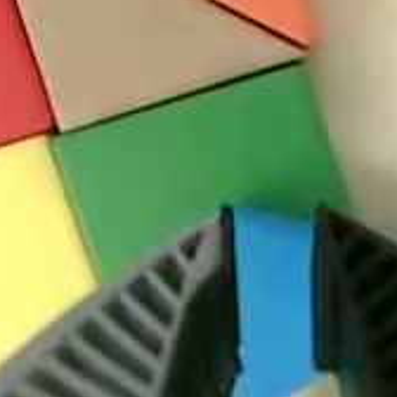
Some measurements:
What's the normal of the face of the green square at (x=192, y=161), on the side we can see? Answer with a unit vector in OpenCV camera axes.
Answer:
(-0.14, 0.23, -0.96)
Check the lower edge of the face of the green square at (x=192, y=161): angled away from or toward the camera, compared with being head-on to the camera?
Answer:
Away from the camera
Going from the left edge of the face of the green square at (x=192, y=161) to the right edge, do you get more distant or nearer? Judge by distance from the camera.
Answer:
Nearer
